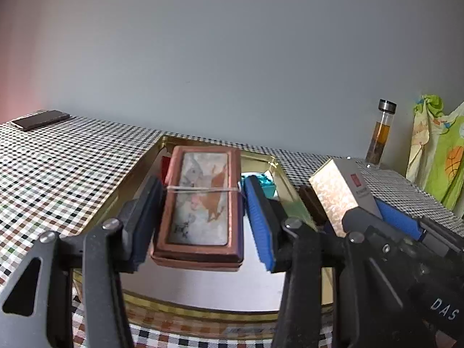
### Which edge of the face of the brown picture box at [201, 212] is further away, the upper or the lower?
The upper edge

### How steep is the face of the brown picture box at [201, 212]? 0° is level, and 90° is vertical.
27°

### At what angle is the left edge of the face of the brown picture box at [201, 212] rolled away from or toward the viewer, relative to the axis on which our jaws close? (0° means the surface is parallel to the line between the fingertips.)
1° away from the viewer

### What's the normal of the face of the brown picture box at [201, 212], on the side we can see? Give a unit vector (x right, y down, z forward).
[0.09, -0.62, -0.78]

